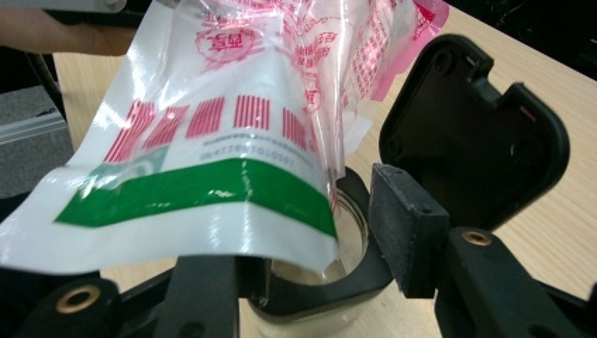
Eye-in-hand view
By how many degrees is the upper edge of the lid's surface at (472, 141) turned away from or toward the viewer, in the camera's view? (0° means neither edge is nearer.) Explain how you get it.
Normal (right, down, forward): x=-0.93, y=0.14, z=-0.33
Result: toward by 7°
